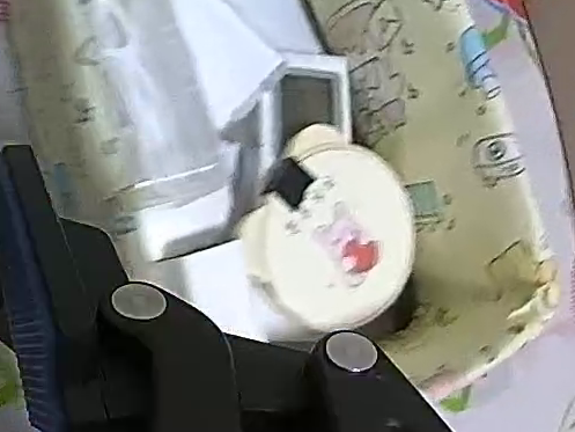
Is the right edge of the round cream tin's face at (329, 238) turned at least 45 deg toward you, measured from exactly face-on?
No.
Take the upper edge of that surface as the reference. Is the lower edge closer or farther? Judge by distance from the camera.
Closer.
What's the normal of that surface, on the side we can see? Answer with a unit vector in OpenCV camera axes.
[0.43, -0.15, -0.89]
